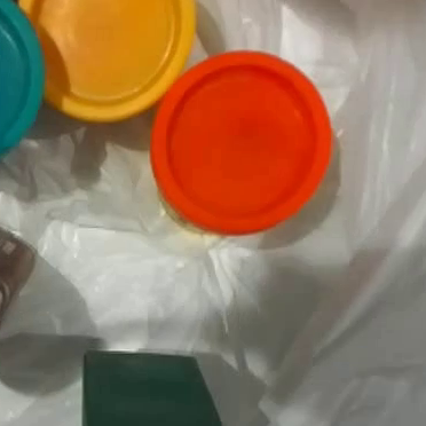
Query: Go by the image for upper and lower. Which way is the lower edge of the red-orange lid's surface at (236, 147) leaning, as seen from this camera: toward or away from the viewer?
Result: Toward the viewer
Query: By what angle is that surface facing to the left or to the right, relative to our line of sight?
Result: To the right by 8 deg
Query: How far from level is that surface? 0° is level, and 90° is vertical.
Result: 15 deg
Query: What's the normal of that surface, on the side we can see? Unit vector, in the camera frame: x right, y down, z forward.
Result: x=0.11, y=-0.10, z=-0.99
